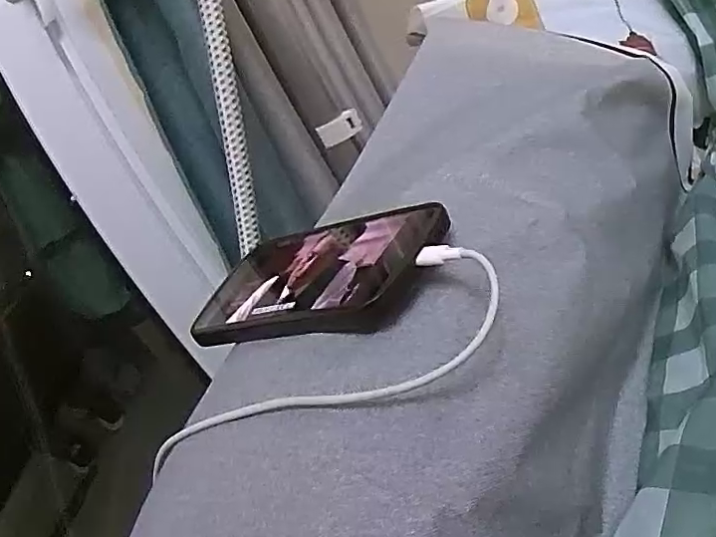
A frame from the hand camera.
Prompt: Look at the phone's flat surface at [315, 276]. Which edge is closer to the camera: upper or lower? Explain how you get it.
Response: Normal (right, down, forward): [-0.52, -0.75, -0.42]
Result: Lower

